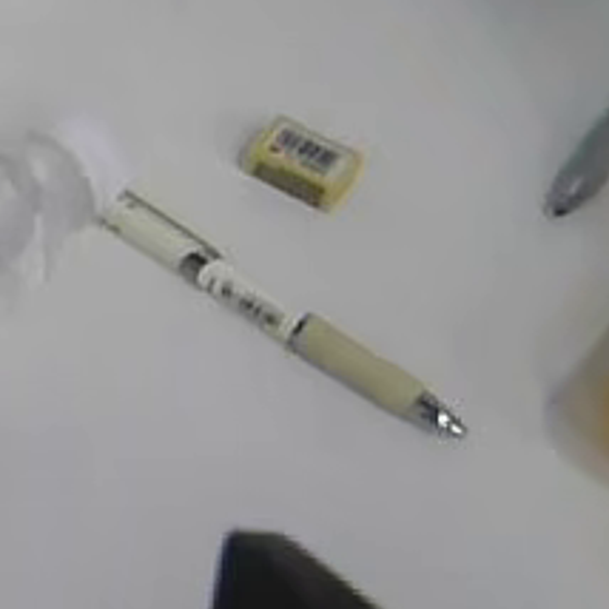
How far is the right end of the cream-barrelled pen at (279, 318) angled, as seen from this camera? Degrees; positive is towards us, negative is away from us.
10
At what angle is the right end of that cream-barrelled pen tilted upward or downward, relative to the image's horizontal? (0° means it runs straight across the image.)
down by 33°
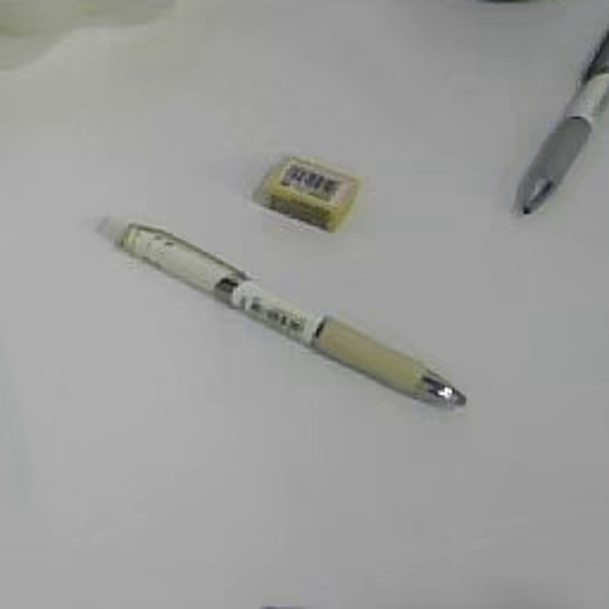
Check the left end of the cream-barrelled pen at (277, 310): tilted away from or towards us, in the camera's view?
away
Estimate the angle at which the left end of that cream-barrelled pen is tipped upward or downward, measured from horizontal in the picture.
up by 27°
